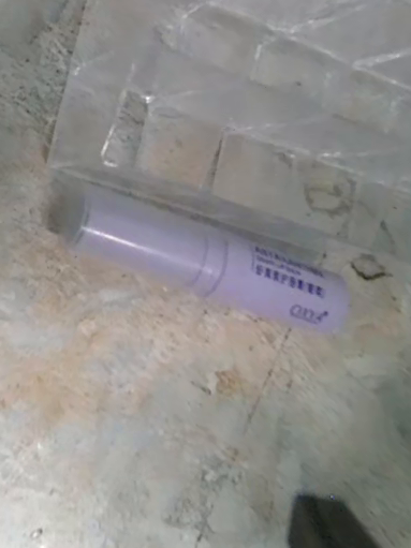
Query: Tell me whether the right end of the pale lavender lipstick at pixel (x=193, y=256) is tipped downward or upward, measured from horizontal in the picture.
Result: Downward
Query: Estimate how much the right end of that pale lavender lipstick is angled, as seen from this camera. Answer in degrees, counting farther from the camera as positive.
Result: 27
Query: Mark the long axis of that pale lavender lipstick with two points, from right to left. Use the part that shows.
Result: (x=347, y=314) and (x=50, y=201)
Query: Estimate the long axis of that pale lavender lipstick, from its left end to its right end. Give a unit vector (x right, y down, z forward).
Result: (0.84, 0.28, 0.46)
